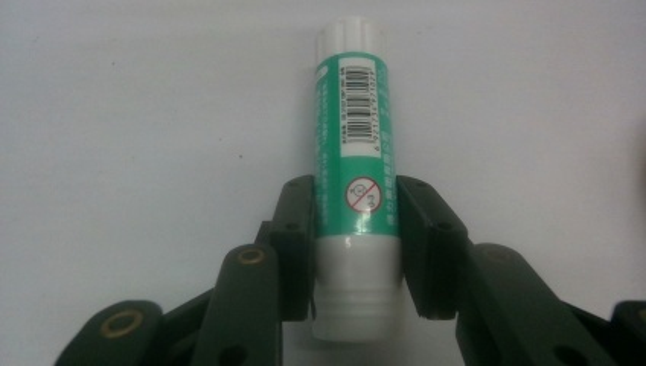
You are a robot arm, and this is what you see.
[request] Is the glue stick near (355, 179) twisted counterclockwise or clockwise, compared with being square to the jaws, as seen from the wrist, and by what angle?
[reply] CW by 2°.
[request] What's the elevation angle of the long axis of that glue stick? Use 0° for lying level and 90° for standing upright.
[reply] 5°.
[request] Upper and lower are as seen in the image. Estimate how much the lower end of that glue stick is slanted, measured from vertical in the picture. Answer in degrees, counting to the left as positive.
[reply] 0
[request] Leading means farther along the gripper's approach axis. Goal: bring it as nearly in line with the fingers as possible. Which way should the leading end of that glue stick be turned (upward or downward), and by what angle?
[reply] Turn it down by 51°.
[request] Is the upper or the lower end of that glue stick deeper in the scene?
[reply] Upper.
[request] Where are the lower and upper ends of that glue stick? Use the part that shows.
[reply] (355, 341) and (354, 17)
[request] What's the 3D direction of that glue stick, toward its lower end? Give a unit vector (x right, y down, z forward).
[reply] x=-0.03, y=0.93, z=-0.36
